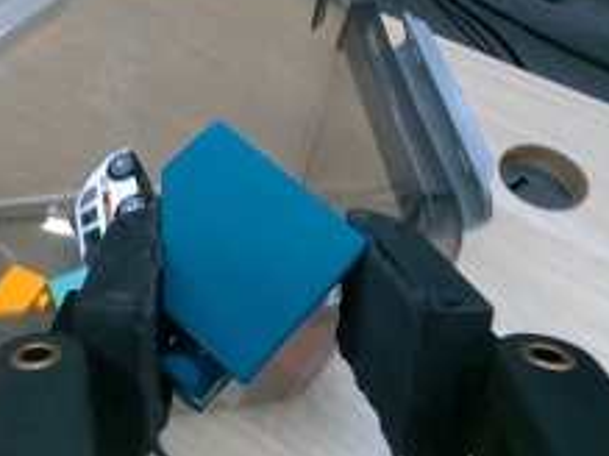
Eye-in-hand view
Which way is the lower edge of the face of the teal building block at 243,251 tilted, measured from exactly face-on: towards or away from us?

towards

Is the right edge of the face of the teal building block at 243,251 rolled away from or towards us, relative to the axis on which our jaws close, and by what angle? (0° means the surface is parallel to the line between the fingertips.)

towards by 8 deg

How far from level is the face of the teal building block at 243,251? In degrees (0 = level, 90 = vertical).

20 deg

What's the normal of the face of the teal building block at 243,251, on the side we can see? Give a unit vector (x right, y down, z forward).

(0.02, -0.27, -0.96)

